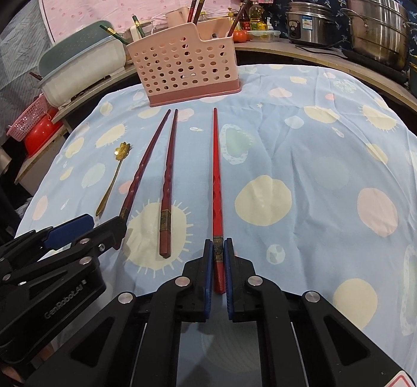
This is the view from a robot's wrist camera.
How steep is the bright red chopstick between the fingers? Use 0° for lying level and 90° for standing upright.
3°.
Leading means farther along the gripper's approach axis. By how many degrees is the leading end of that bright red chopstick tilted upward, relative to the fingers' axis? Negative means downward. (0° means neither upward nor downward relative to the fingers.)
37
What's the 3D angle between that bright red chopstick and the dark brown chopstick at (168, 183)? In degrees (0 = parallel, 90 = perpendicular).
6°.
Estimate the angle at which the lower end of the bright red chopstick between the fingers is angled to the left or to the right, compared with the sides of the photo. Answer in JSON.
{"direction": "right", "degrees": 1}
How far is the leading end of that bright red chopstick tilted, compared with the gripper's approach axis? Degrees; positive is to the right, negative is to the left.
-2
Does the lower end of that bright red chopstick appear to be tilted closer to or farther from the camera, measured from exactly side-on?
Closer.
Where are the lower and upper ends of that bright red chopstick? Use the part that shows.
(219, 294) and (215, 107)
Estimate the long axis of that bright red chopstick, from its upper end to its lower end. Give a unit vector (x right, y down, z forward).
x=-0.01, y=0.76, z=-0.65
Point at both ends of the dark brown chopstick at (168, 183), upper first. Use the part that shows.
(176, 109) and (165, 258)
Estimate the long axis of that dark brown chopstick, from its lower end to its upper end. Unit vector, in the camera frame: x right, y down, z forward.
x=-0.09, y=-0.76, z=0.64
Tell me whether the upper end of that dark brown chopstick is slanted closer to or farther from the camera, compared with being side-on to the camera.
Farther.
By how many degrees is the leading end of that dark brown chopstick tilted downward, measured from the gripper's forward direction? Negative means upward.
-37
